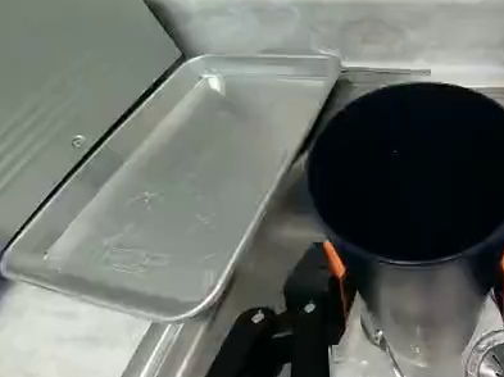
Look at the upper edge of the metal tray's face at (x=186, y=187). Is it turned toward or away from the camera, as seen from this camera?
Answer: away
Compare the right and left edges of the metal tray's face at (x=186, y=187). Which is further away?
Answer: left
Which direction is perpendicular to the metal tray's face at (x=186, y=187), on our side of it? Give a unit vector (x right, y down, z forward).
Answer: (-0.47, -0.56, -0.68)
